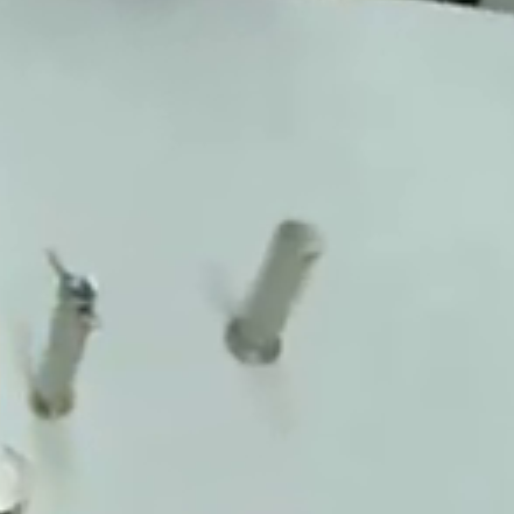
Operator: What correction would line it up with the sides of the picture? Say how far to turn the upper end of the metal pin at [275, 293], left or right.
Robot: Turn it 25° left
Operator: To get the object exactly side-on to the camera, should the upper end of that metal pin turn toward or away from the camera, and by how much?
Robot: Turn it 39° away from the camera
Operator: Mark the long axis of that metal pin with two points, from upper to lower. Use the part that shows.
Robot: [306, 223] and [241, 361]
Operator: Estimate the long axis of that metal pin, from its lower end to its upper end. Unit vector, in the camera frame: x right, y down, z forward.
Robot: x=0.32, y=-0.74, z=-0.60
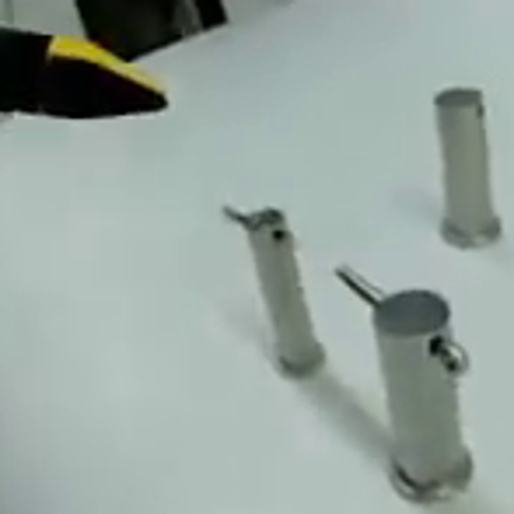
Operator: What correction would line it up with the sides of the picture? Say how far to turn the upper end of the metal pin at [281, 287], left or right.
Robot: Turn it 14° right
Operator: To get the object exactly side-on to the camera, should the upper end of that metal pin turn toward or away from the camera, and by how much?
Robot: Turn it 36° away from the camera
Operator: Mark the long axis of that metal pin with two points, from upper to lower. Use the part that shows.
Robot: [260, 199] and [303, 375]
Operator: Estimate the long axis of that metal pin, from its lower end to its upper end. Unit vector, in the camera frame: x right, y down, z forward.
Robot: x=-0.21, y=-0.81, z=-0.55
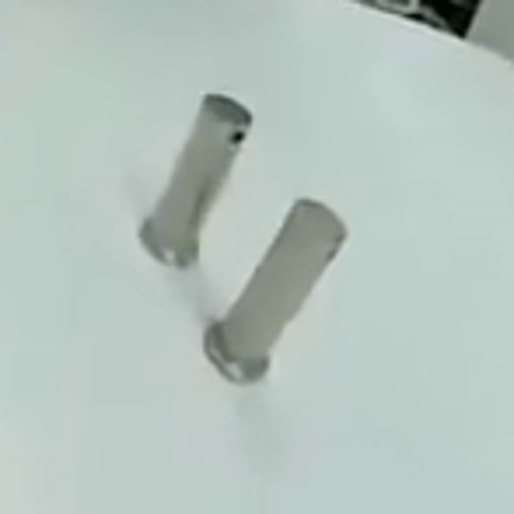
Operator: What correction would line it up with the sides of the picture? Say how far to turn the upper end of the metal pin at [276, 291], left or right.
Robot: Turn it 33° left
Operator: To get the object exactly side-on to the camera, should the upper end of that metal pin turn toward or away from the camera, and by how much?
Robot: Turn it 35° away from the camera
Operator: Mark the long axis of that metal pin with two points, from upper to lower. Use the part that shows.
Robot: [328, 208] and [220, 372]
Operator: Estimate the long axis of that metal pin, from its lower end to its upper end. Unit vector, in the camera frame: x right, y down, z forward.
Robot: x=0.46, y=-0.70, z=-0.54
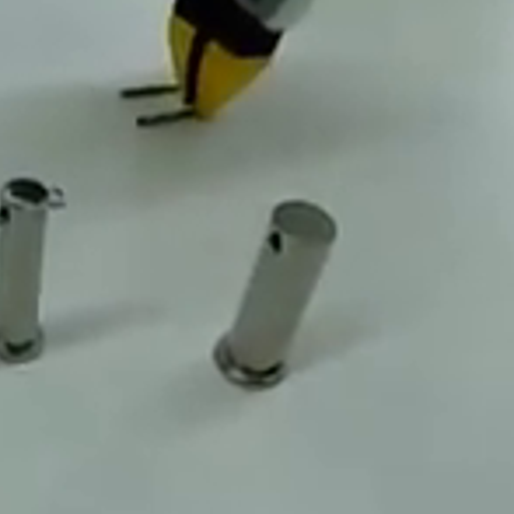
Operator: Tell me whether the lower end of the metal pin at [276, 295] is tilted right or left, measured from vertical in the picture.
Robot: Left
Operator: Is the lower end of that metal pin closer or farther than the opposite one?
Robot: Farther
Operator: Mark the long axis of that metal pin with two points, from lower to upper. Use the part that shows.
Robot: [239, 384] and [313, 204]
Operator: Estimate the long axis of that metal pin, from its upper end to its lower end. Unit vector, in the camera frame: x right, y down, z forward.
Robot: x=-0.27, y=0.73, z=0.63
